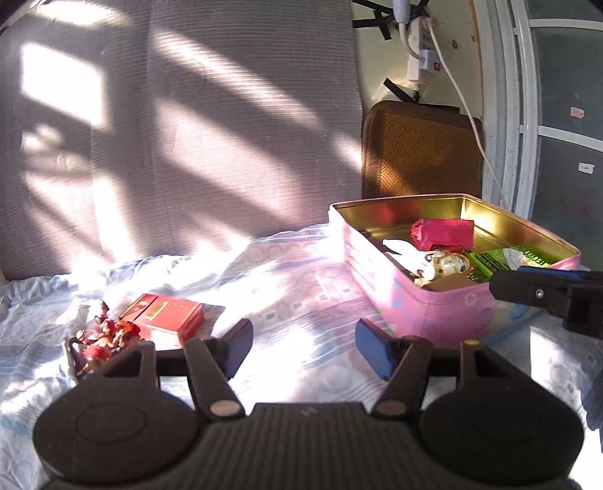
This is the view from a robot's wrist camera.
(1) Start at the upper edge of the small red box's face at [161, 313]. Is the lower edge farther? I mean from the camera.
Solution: No.
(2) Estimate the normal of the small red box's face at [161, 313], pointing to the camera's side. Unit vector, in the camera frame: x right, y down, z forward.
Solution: [0.00, -0.91, -0.42]
